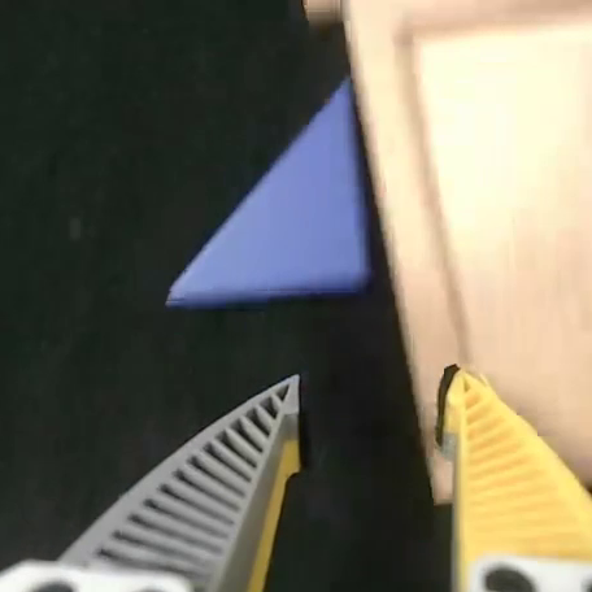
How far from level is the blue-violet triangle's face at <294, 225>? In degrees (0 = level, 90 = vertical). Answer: 1 deg
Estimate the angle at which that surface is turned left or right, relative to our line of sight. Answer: Left by 9 deg
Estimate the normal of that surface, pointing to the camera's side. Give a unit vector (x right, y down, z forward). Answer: [-0.16, -0.07, -0.99]
